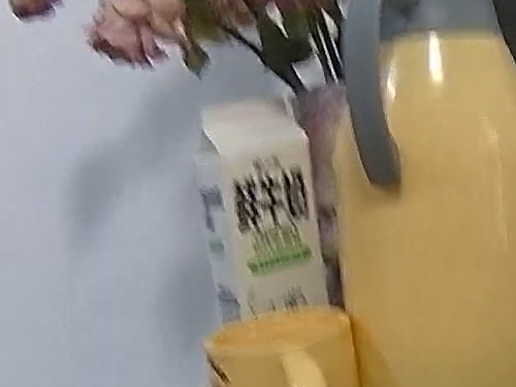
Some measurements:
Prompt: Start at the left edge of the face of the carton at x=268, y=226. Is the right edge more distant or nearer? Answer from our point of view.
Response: more distant

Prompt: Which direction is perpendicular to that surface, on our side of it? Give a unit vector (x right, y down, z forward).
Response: (0.26, -0.04, -0.96)

